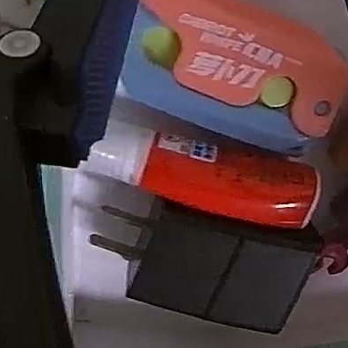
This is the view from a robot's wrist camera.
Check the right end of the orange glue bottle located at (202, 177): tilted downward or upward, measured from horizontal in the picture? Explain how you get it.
Ends: right (317, 205); left (91, 138)
Result: Downward.
